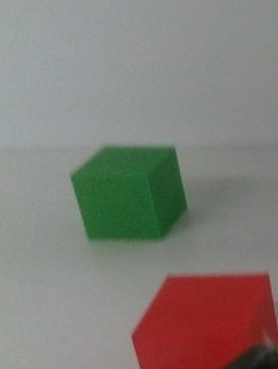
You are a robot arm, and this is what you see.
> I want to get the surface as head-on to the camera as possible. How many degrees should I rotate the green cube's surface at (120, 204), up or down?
turn it up by 27°
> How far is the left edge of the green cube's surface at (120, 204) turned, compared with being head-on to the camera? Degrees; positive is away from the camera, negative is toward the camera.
22
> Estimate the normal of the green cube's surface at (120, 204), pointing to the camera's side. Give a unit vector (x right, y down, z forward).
x=-0.33, y=0.40, z=-0.85
